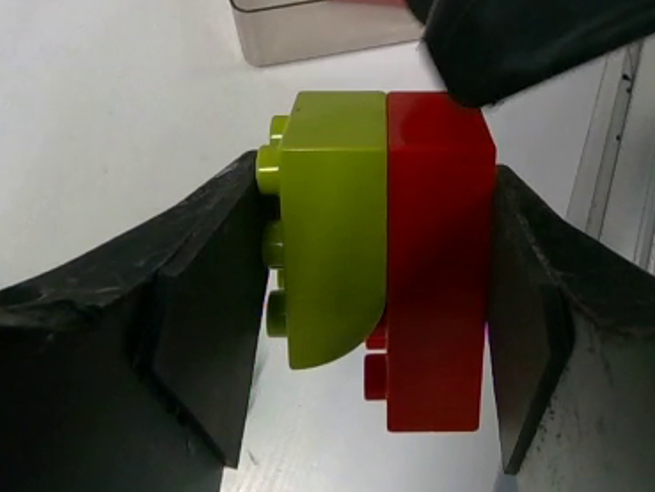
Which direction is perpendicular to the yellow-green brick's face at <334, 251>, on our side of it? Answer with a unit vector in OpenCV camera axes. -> x=-0.04, y=0.43, z=-0.90
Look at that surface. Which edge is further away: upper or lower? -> Lower
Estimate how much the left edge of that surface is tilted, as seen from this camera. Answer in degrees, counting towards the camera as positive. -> -2
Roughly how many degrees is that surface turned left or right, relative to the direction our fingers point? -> Right by 5°
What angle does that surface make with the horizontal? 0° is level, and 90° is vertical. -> 40°
